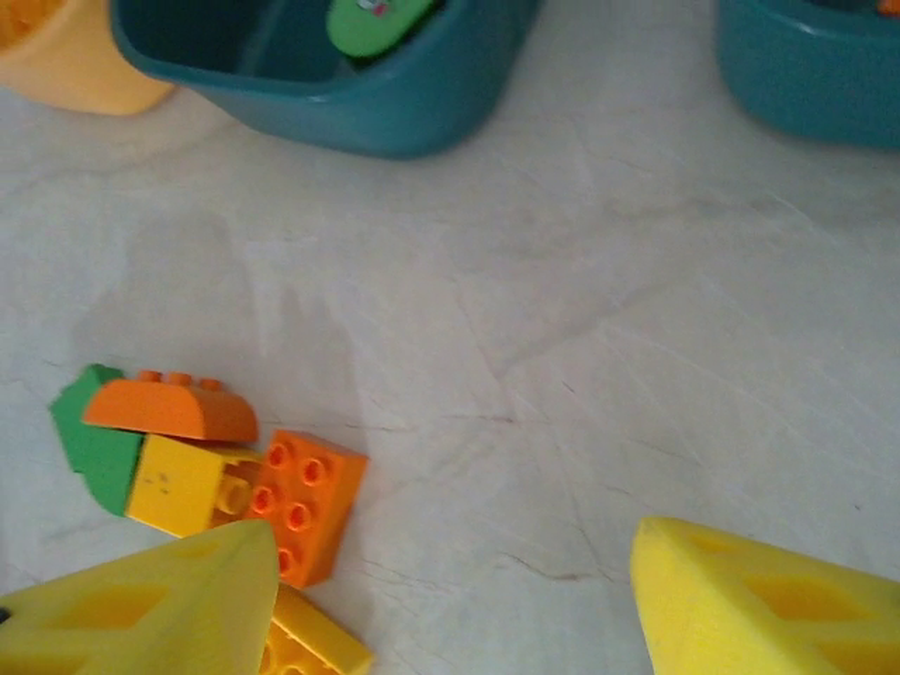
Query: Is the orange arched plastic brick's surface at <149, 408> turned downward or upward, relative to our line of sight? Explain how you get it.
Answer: Normal (right, down, forward): (-0.34, -0.20, -0.92)
Result: upward
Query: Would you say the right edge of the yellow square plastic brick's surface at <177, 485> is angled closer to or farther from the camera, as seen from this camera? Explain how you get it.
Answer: Normal (right, down, forward): (-0.35, -0.21, -0.91)
Result: closer to the camera
